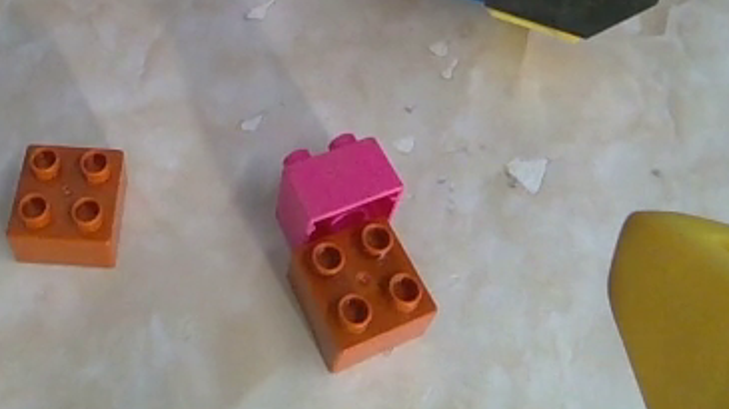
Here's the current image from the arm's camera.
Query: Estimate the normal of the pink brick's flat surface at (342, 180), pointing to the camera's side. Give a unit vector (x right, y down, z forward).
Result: [0.14, -0.46, -0.88]
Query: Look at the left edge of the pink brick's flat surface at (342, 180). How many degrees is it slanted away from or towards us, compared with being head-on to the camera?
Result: Towards by 8°.
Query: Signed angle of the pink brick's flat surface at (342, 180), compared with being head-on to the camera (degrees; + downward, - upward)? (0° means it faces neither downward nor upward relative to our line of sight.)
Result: -29
